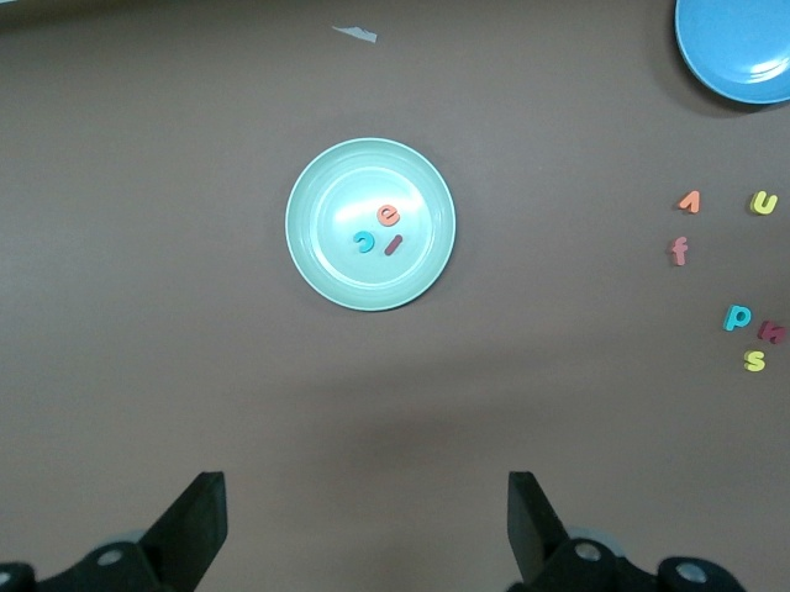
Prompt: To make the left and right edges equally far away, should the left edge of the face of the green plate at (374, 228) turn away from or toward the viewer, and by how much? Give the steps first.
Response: Normal (right, down, forward): [-0.05, 0.07, -1.00]
Result: Turn it toward the viewer by 5 deg.

